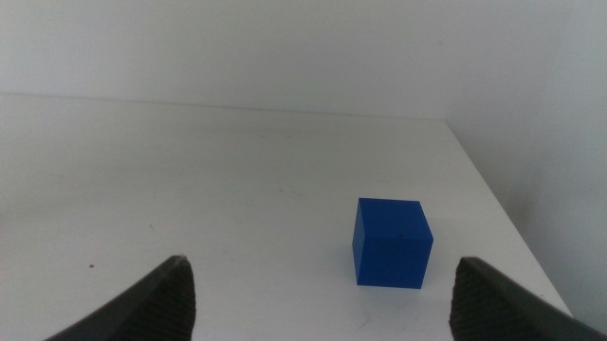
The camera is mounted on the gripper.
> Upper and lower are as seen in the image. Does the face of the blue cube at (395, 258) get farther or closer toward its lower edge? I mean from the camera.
farther
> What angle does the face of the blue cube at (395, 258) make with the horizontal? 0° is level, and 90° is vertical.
87°
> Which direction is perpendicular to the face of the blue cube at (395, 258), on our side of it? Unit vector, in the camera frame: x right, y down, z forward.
(-0.02, 0.54, -0.84)
